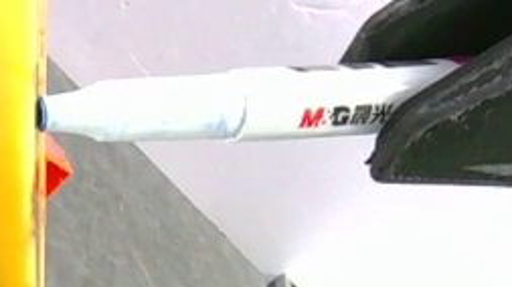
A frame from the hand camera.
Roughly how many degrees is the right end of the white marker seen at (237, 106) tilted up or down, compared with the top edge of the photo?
3° up
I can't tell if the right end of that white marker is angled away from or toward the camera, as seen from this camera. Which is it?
away
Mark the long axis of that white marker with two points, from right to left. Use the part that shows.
(454, 95) and (38, 116)
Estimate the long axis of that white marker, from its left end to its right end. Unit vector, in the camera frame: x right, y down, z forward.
(0.90, -0.02, 0.44)
